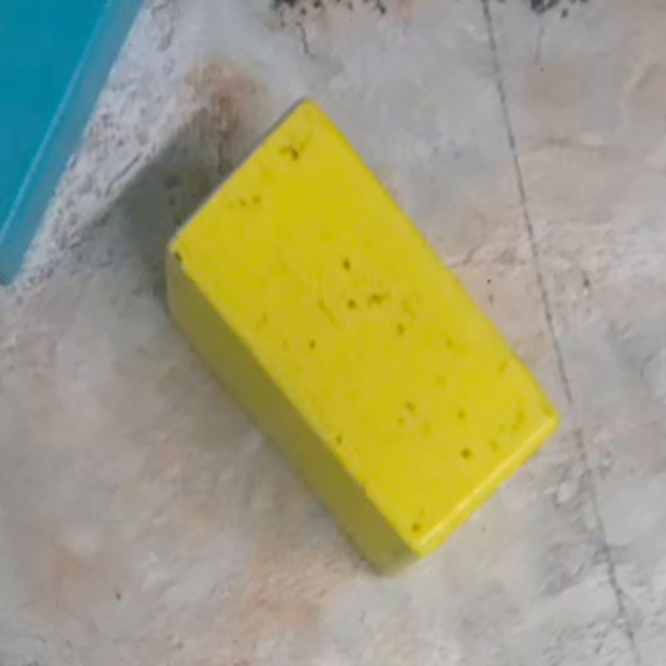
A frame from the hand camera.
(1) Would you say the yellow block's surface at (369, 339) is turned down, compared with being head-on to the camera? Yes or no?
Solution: no
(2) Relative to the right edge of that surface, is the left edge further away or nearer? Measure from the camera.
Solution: nearer
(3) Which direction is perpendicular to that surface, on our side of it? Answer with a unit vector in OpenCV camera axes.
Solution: x=0.11, y=-0.28, z=-0.95
